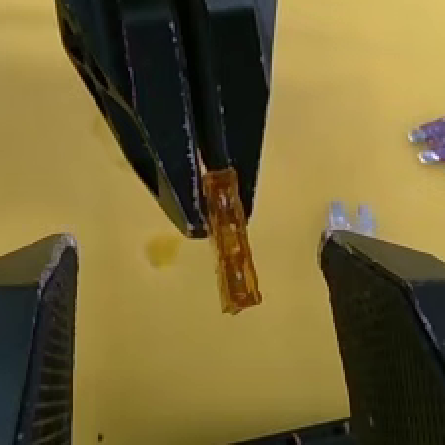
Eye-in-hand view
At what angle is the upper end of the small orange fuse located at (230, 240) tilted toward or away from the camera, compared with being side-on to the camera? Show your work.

Ends: upper (218, 170); lower (242, 311)
Axis, lower to upper (right, down, forward): [-0.17, -0.98, -0.08]
Result: Toward by 6°.

